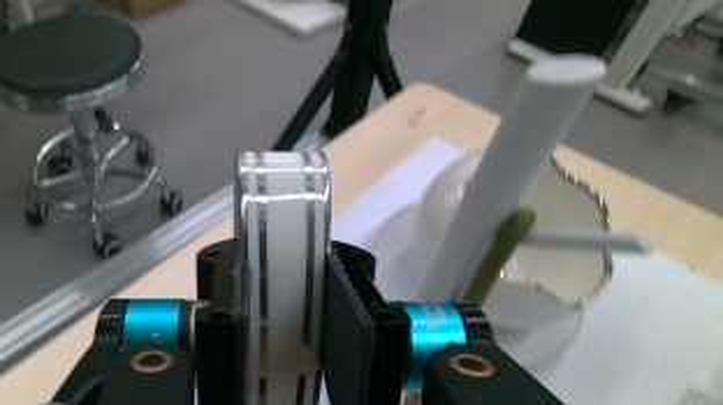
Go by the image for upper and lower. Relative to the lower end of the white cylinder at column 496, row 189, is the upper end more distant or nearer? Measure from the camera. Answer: nearer
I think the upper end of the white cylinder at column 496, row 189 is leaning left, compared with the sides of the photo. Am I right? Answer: no
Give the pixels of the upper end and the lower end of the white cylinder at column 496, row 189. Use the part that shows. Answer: column 576, row 51 and column 428, row 305
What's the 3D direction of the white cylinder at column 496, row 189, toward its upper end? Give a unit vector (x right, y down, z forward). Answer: (0.20, -0.71, -0.68)
